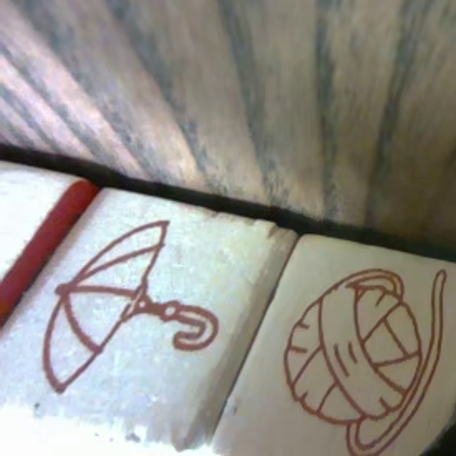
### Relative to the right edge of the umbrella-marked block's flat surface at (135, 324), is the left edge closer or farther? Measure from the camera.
Farther

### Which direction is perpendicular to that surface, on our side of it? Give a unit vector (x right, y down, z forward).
x=-0.36, y=-0.24, z=-0.90

